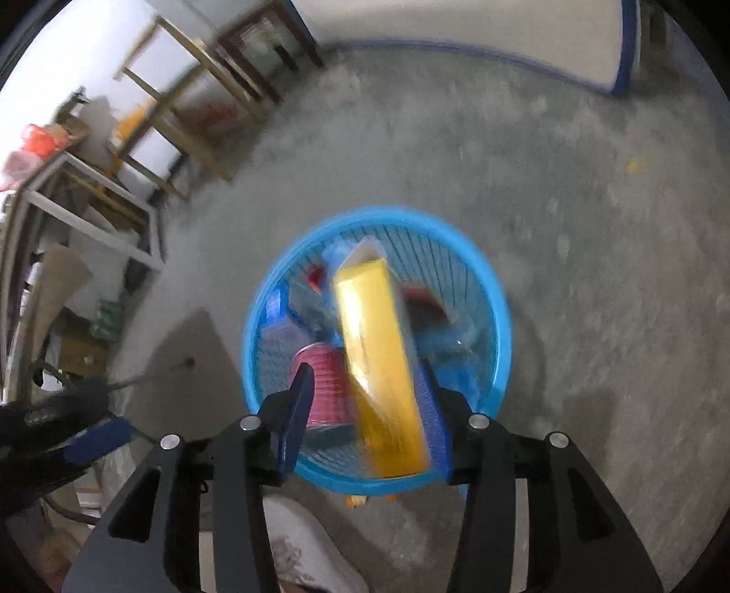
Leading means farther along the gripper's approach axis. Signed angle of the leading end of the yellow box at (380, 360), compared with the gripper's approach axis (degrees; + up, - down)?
58
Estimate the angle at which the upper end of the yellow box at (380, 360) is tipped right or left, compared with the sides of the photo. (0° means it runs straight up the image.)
9° left.
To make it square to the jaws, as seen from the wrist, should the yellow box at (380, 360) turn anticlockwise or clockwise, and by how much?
Turn it 10° clockwise.
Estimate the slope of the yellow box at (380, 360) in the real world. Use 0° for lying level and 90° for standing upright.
5°.
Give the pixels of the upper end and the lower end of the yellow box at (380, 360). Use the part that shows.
(360, 241) and (398, 478)
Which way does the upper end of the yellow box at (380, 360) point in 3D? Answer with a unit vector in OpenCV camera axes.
(-0.15, -0.94, 0.31)
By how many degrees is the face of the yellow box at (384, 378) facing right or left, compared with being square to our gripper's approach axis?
16° left.
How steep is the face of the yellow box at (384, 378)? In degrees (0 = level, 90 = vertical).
11°.
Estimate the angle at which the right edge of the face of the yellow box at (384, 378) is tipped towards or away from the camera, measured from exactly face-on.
9° towards the camera.
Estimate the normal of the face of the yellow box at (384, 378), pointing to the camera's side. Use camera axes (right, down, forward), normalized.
(-0.23, -0.27, -0.94)
